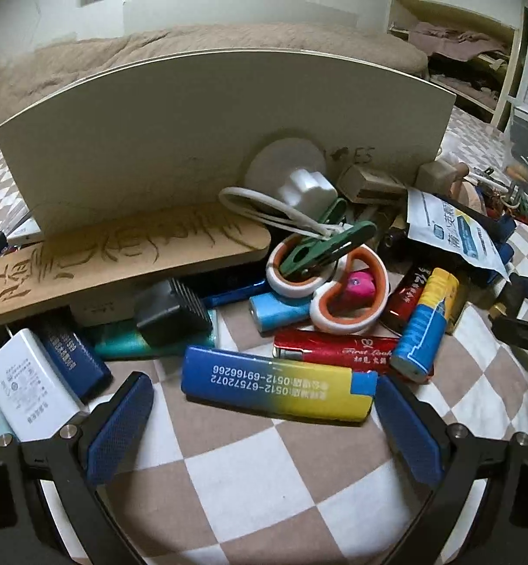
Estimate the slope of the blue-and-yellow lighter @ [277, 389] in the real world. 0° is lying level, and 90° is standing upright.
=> 0 degrees
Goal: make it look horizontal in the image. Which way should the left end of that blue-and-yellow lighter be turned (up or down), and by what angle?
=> Turn it 9 degrees down
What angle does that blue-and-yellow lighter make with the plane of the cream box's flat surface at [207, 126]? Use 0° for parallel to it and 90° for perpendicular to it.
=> 34 degrees
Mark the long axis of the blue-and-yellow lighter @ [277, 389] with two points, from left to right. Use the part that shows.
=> [181, 369] and [374, 401]
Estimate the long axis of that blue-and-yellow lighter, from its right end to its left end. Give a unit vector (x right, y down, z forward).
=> (-0.98, -0.15, 0.10)
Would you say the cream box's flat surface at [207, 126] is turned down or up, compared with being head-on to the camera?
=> Down
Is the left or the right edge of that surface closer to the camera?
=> Left
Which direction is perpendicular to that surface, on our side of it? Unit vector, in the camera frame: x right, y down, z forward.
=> (0.40, 0.73, -0.56)
